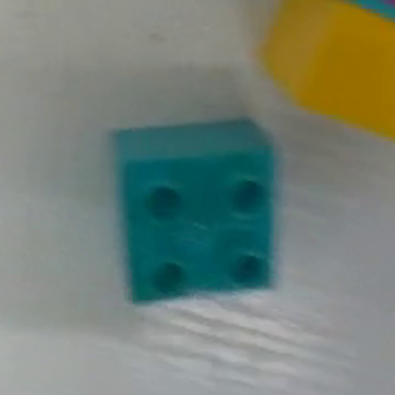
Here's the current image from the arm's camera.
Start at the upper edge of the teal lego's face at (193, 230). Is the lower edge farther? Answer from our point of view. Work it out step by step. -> Normal (right, down, forward): [0.18, 0.34, -0.92]
Result: yes
